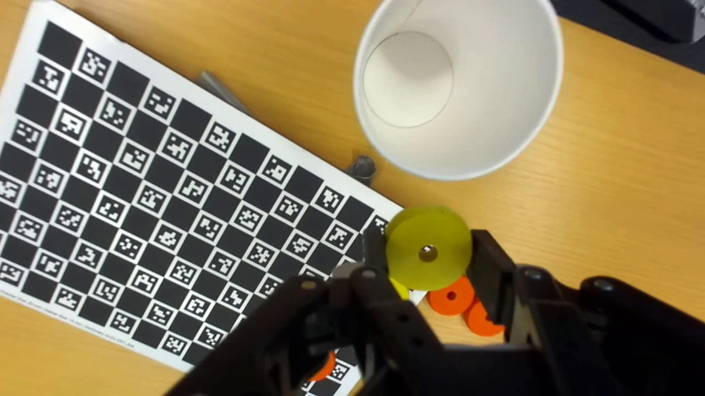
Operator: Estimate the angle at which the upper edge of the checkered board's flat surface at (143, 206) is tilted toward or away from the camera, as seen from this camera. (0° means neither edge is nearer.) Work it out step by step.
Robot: Normal (right, down, forward): x=0.03, y=0.32, z=-0.95
Result: 22° toward.
